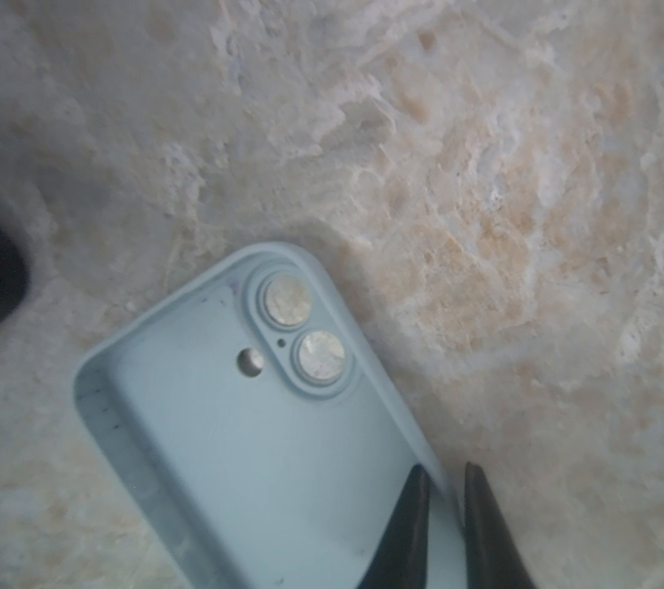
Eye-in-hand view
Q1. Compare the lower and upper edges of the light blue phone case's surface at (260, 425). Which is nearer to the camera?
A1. The upper edge.

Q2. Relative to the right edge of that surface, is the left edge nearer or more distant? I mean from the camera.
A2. More distant.

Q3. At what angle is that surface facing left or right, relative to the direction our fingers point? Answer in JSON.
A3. {"direction": "left", "degrees": 1}

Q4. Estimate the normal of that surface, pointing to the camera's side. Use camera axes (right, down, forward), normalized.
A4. [-0.33, 0.08, -0.94]

